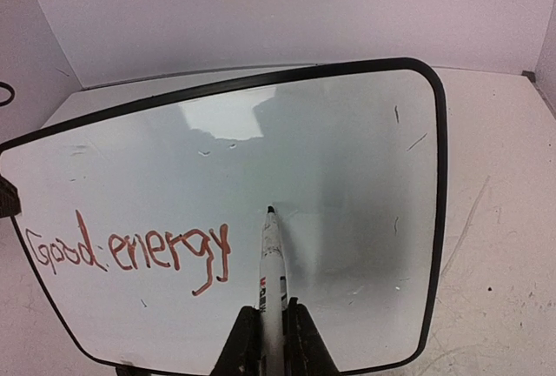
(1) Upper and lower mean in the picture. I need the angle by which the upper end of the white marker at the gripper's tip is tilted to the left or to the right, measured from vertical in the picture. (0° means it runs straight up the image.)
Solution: 0 deg
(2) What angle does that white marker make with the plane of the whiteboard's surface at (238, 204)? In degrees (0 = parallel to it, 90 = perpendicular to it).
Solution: 84 deg
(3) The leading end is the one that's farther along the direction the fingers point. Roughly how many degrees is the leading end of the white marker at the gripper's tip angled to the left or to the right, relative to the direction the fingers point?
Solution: 0 deg
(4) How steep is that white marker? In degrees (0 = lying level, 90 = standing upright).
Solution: 28 deg
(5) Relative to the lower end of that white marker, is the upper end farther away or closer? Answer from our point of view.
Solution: farther away
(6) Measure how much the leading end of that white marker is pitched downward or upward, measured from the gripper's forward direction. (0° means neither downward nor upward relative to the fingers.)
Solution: 8 deg down
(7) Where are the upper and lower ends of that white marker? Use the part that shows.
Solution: (272, 206) and (273, 375)
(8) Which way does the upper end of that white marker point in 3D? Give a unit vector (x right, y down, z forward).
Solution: x=-0.02, y=-0.38, z=0.92
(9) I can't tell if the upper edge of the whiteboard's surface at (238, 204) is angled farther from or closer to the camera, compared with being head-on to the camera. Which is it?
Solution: closer
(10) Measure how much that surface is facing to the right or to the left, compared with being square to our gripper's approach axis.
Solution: 5 deg left
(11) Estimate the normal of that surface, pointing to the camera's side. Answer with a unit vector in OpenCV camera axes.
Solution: x=-0.07, y=0.33, z=-0.94
